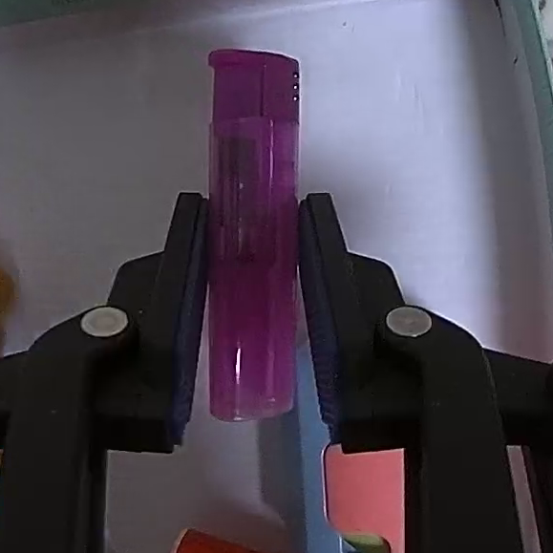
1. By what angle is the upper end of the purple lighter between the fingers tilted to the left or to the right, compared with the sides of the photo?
1° right
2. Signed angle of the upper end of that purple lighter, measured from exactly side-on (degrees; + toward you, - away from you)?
0
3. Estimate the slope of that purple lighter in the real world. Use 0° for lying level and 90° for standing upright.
1°
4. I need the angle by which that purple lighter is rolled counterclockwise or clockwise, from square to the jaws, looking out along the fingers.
2° CW
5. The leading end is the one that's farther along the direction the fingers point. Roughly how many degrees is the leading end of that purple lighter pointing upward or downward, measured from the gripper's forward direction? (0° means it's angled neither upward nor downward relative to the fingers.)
57° up
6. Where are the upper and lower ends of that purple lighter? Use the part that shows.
(258, 50) and (250, 420)
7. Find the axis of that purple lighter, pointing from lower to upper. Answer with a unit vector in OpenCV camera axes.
[0.02, -1.00, -0.06]
